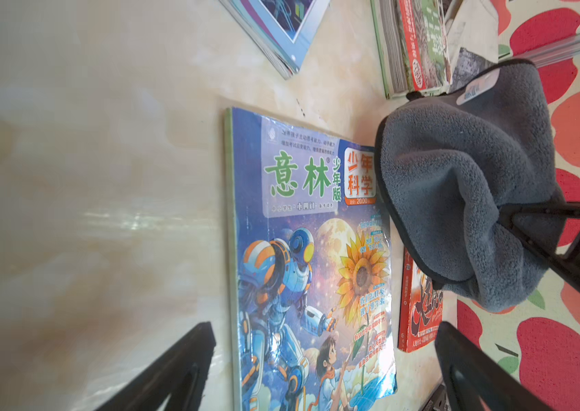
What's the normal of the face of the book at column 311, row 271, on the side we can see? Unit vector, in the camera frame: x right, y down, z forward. (0.62, 0.00, -0.78)
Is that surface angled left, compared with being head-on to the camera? Nope
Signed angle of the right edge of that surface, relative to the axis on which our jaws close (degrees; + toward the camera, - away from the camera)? -47
